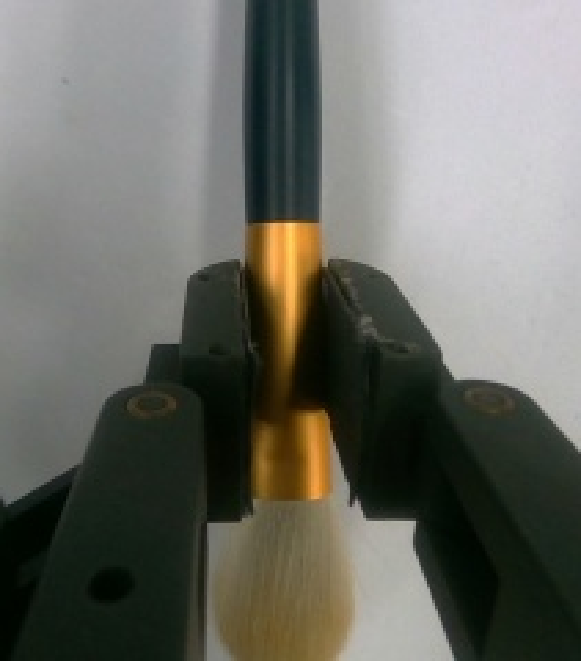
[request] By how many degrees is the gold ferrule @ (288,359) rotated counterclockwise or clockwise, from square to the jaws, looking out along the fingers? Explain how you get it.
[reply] Ends: upper (280,222); lower (296,499)
Axis, lower to upper (right, down, forward): (-0.06, -0.99, -0.14)
Fingers: (-0.08, -0.31, 0.95)
Result: 4 degrees counterclockwise
